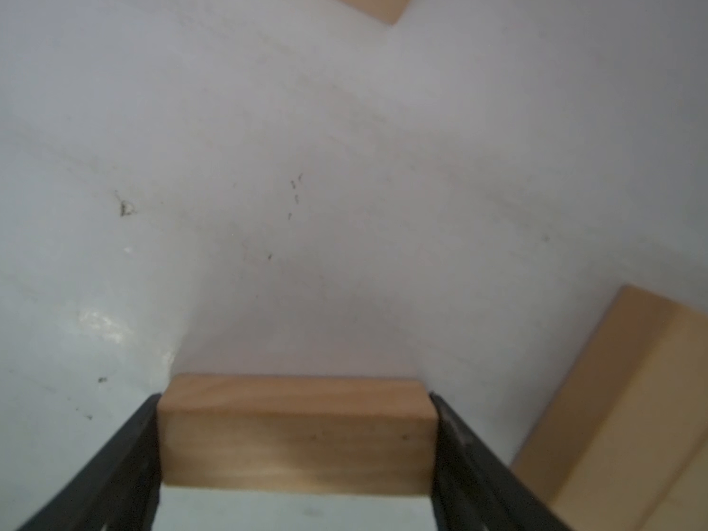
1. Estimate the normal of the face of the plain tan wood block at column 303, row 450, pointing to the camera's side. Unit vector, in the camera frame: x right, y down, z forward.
x=0.13, y=0.23, z=-0.97
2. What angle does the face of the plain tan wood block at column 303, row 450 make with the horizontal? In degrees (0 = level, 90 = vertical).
4 deg
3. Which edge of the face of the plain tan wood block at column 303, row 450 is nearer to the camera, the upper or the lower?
The upper edge
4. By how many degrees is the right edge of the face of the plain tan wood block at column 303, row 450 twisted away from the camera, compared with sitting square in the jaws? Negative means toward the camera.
-4
